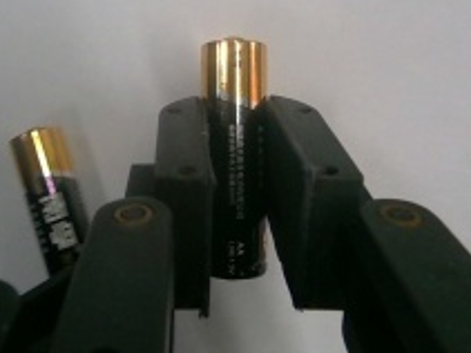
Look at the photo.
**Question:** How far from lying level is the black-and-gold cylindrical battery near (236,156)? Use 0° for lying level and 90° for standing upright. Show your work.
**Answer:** Ends: upper (228,38); lower (243,278)
Axis, lower to upper (right, down, forward): (-0.06, -1.00, 0.04)
Up: (0.06, -0.04, -1.00)
Result: 0 deg

